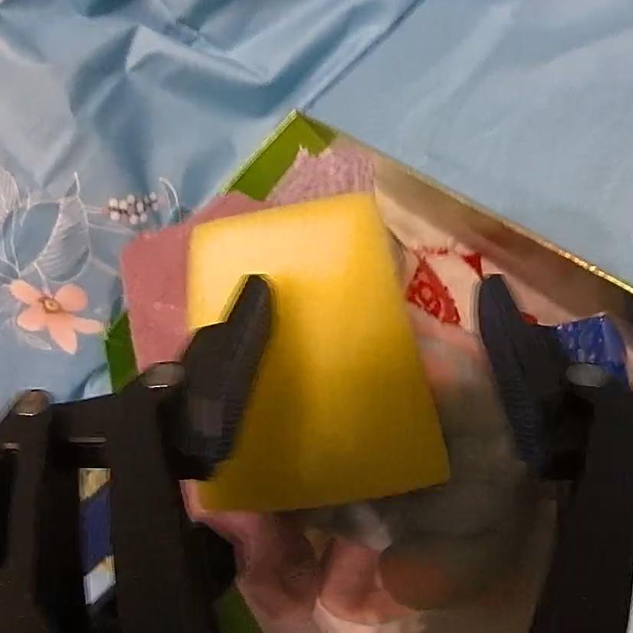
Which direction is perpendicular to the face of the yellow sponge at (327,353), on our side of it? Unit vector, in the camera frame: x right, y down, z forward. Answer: (-0.19, -0.22, -0.96)
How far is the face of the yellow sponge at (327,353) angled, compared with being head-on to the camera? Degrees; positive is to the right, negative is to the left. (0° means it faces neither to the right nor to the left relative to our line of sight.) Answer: -10
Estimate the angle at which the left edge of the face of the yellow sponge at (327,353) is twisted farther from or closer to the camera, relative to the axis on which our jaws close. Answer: 5° farther
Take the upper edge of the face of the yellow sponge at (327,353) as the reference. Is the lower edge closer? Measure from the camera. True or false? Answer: true
